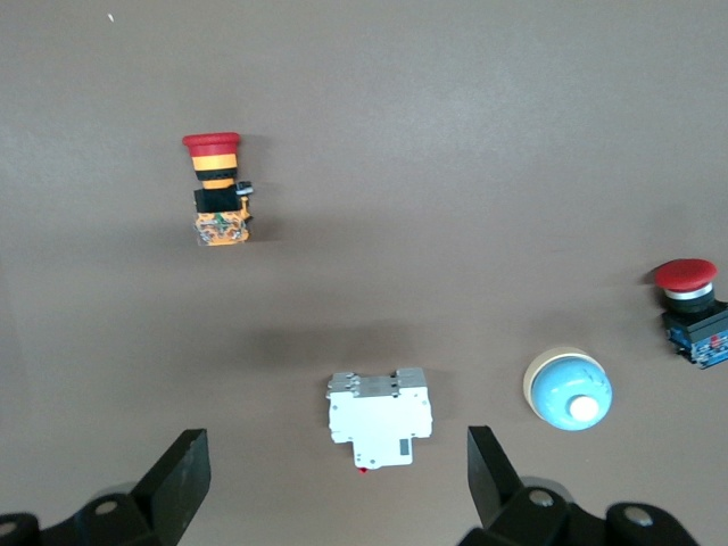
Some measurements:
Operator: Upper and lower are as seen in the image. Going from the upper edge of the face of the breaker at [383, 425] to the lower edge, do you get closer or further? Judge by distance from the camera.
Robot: Further
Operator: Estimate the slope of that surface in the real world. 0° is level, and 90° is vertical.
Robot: 0°
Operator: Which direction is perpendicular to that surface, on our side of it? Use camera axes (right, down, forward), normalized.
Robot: [-0.01, 0.22, -0.98]
